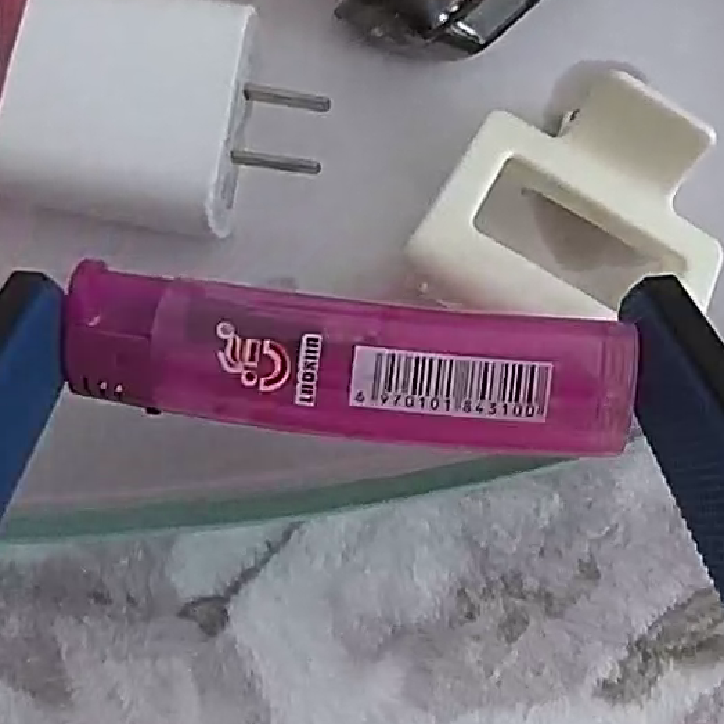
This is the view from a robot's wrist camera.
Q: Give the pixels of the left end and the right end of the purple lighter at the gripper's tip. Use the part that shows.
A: x=59, y=321 and x=635, y=397
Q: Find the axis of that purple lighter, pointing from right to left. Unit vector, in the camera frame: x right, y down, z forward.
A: (-0.98, -0.13, 0.12)
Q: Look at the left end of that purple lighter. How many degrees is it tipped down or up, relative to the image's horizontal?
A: Up by 7 degrees
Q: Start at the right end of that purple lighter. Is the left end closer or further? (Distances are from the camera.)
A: Further
